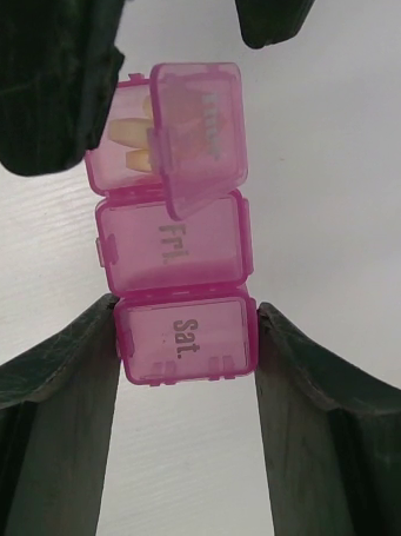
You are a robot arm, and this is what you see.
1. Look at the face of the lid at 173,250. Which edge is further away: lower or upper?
Lower.
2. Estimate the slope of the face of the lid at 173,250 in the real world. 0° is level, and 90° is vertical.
13 deg.
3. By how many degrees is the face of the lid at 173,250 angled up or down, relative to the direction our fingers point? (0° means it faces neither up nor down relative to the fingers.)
29 deg up.
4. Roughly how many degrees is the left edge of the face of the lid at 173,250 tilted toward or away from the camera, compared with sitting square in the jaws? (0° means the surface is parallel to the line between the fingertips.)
2 deg toward.
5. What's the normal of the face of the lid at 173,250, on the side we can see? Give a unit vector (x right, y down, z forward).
(0.04, 0.39, -0.92)
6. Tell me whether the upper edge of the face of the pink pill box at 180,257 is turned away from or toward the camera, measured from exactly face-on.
Toward.
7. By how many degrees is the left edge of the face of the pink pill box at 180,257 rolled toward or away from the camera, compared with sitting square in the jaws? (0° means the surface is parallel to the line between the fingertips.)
0 deg.
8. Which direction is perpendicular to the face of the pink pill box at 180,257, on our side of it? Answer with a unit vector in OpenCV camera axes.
(0.02, 0.37, -0.93)
